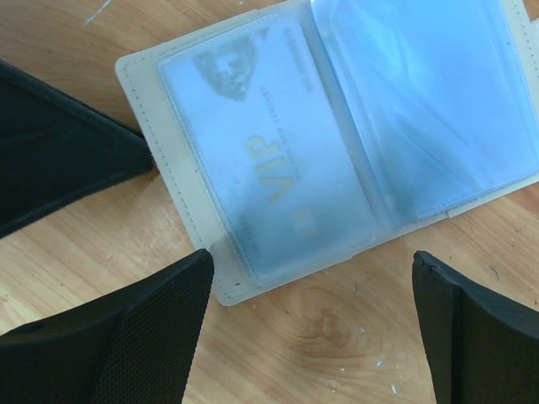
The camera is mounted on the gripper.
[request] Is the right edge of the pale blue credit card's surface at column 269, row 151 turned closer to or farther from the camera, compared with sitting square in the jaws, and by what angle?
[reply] Farther from the camera by 5°
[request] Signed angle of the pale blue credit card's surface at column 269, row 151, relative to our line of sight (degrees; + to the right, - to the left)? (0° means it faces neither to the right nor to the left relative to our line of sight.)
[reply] -4
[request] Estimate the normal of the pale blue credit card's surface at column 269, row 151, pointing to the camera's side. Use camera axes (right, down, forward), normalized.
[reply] x=-0.07, y=0.08, z=-0.99
